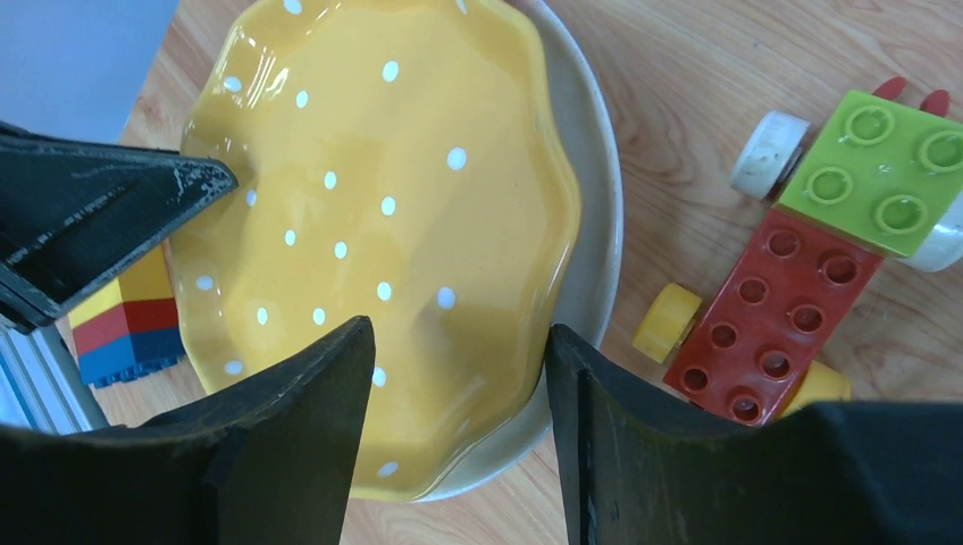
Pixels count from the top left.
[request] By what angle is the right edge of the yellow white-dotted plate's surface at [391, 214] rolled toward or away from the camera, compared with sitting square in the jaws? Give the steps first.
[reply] Normal (right, down, forward): x=-0.52, y=0.00, z=-0.85
Line between the fingertips: x=1.00, y=-0.01, z=-0.01
Result: 31° toward
